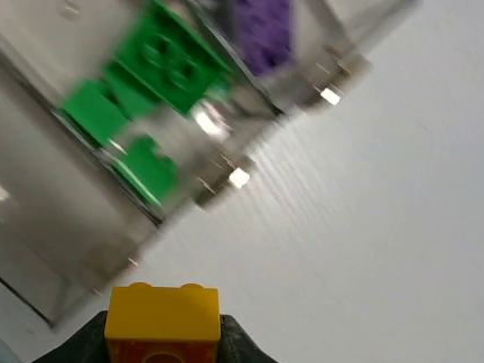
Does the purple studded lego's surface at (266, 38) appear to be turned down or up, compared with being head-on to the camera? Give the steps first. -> Normal (right, down, forward): x=0.45, y=0.68, z=-0.58
Result: Down.
